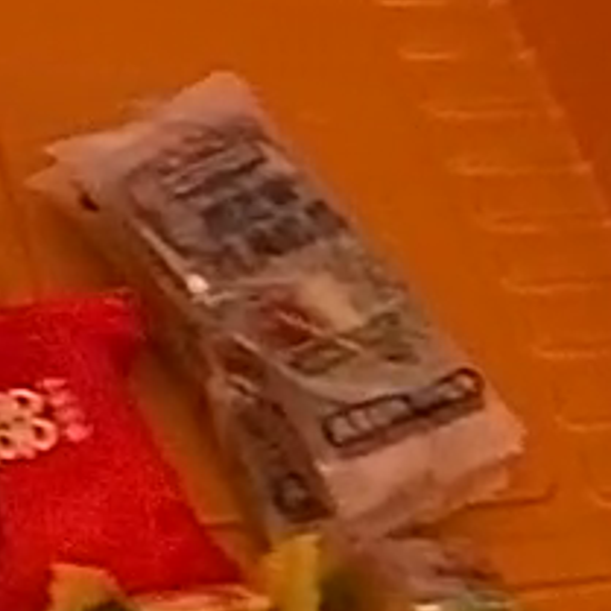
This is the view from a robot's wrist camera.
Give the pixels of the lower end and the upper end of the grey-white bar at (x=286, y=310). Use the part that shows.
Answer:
(x=436, y=542) and (x=124, y=84)
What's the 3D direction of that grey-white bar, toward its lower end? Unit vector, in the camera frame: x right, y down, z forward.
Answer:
(0.55, 0.74, -0.39)
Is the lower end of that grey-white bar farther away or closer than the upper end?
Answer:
closer
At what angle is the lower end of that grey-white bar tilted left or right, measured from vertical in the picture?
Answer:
right by 34 deg
